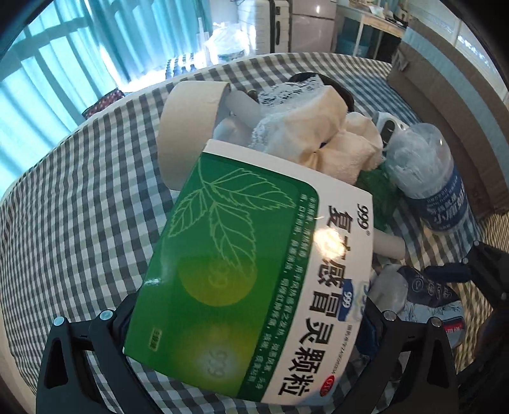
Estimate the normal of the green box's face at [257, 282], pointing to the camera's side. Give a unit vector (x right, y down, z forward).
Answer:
x=0.09, y=-0.39, z=-0.91
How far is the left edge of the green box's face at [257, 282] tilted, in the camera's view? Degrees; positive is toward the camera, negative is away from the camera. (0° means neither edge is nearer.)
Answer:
6
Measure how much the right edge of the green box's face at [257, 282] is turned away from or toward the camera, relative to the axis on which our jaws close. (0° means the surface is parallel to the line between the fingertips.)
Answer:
2 deg away from the camera
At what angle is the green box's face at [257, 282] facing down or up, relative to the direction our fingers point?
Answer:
35 deg up
